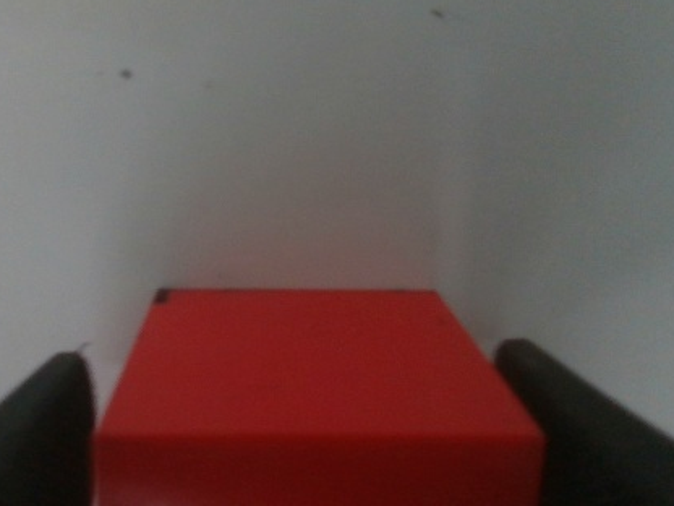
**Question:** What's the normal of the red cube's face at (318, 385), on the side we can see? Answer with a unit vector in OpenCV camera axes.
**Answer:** (0.06, -0.96, -0.29)

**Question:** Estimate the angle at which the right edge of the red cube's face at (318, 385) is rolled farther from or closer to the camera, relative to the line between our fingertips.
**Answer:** 5 degrees farther.

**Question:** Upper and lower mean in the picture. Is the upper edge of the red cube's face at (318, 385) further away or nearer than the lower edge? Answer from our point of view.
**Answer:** Further away.

